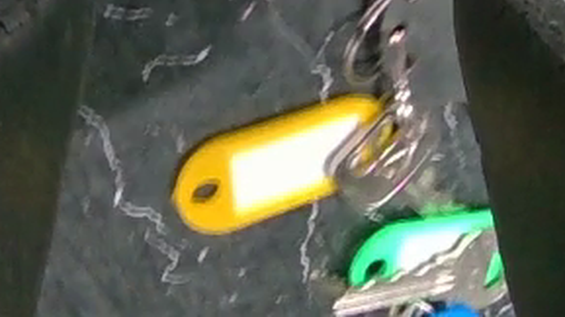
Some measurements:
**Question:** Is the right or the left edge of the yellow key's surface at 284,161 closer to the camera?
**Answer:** Left.

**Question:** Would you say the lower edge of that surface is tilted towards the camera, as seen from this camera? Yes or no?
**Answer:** No.

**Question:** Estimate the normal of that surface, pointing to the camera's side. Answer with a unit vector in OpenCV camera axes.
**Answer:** x=0.42, y=0.45, z=-0.79

